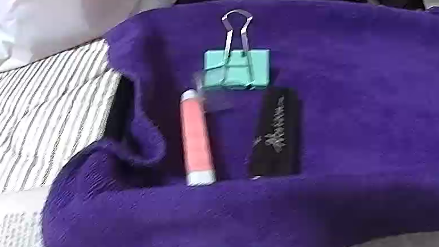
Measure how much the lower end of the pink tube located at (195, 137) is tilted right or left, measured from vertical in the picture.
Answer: Right by 6°
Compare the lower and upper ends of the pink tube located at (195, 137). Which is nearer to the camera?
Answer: Lower
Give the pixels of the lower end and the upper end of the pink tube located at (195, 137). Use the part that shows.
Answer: (201, 185) and (190, 89)
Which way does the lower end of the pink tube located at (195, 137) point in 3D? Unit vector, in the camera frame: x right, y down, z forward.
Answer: (0.12, 0.60, -0.79)
